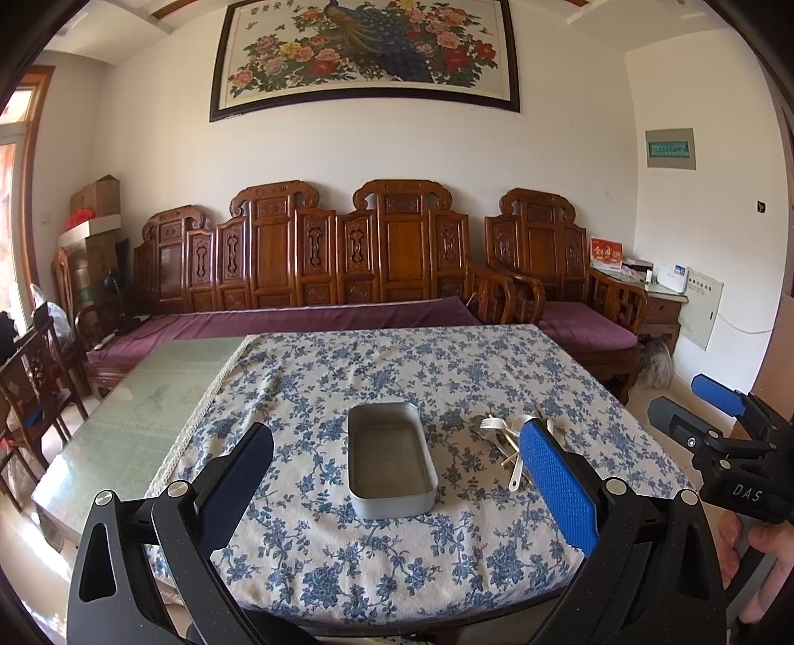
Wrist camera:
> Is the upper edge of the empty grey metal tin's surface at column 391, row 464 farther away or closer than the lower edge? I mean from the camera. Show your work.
Normal (right, down, forward): [0.01, -0.92, -0.39]
Result: Farther away.
